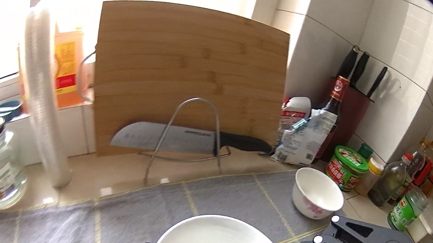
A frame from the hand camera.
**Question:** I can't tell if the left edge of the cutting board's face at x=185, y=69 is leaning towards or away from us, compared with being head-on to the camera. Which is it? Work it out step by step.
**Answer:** Normal (right, down, forward): [0.45, 0.17, -0.87]
Result: towards

